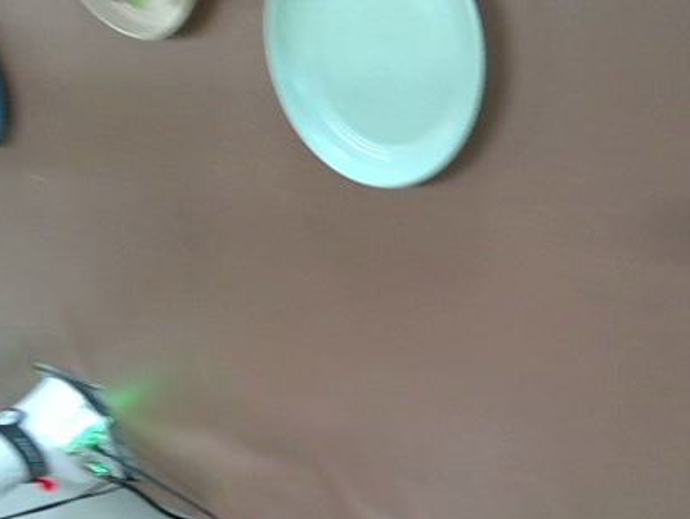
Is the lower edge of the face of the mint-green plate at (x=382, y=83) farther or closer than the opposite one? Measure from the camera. farther
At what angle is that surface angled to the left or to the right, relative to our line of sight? 32° to the left
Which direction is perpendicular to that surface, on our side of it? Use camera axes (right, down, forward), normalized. [-0.57, 0.38, -0.73]
